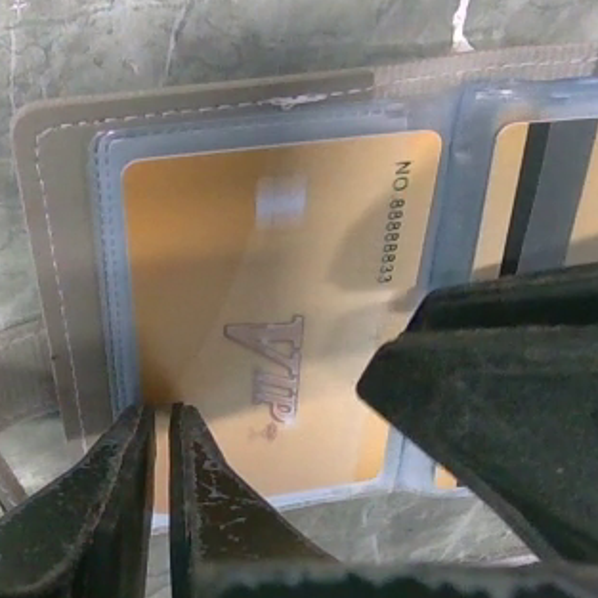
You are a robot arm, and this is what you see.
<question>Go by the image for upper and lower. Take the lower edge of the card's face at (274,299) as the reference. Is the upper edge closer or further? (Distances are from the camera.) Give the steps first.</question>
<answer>Normal (right, down, forward): (0.28, 0.54, -0.79)
Result: Closer</answer>
